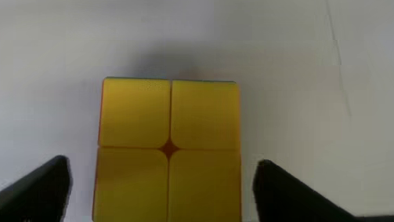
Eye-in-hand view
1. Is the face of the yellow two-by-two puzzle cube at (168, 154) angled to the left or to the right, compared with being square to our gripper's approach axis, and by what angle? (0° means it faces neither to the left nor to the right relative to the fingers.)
To the right by 3°.
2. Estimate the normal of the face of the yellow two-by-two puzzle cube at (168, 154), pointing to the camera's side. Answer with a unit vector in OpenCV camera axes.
x=0.17, y=-0.13, z=-0.98
